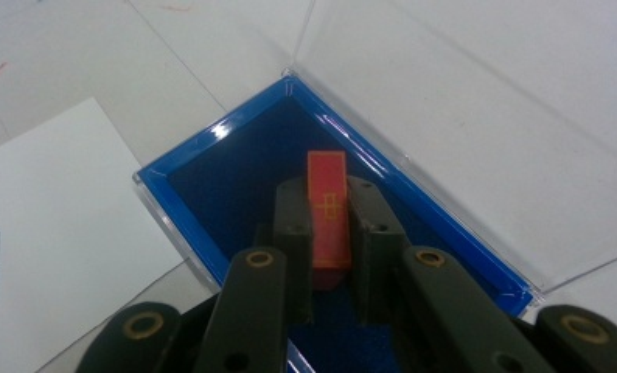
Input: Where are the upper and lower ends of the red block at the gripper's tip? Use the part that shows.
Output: (325, 150) and (333, 289)
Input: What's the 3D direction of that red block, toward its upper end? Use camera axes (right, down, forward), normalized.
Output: (-0.03, -0.90, 0.43)
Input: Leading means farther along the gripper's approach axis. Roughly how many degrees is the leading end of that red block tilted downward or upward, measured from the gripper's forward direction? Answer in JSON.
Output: {"direction": "up", "degrees": 46}
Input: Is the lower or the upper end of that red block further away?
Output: upper
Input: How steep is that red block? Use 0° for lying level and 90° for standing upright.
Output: 1 degree
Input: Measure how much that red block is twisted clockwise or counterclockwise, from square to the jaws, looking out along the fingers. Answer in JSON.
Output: {"direction": "CCW", "degrees": 1}
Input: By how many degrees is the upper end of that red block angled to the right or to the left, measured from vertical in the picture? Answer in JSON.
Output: {"direction": "left", "degrees": 3}
